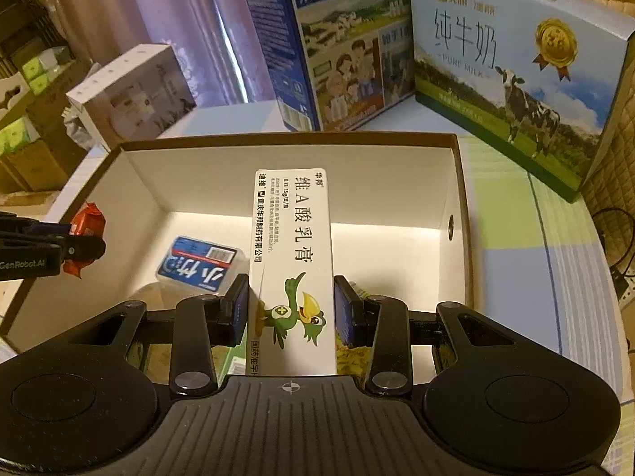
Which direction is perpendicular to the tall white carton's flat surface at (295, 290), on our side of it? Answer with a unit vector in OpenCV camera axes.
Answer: x=0.00, y=-0.47, z=-0.88
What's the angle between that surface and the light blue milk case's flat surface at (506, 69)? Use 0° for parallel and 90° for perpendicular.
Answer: 87 degrees.
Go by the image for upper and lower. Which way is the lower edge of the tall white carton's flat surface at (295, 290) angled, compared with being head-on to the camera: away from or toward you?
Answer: Toward.
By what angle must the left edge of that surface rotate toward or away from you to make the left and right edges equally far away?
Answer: Turn it toward me by 3 degrees.
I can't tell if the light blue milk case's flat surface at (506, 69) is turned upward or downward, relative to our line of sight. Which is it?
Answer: Down.
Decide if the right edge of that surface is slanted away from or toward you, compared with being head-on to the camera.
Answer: Toward.
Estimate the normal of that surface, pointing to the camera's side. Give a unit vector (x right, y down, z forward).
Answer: x=-0.84, y=0.51, z=-0.21
